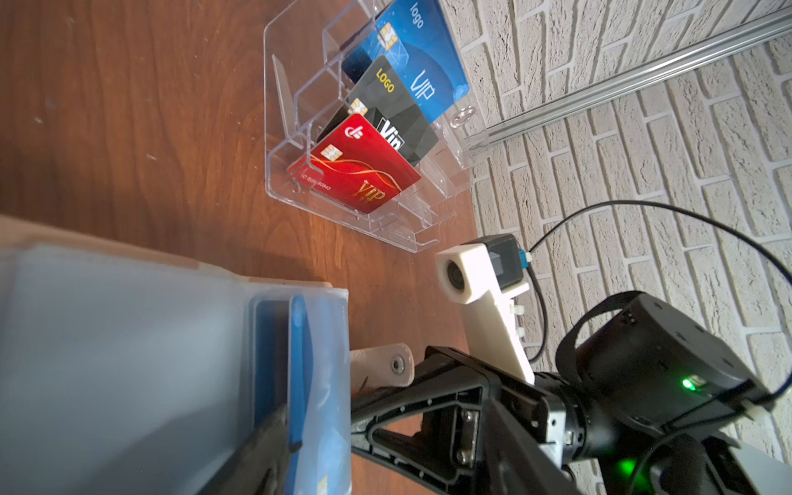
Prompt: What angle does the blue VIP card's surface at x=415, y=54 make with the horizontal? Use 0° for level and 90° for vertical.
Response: 49°

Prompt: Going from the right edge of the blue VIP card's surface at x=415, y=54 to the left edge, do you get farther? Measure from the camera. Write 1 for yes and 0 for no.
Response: 0

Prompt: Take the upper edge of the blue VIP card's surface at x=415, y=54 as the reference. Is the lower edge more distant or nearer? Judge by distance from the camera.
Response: more distant

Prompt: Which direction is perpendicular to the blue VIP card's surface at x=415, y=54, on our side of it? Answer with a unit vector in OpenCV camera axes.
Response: x=0.55, y=0.55, z=-0.63

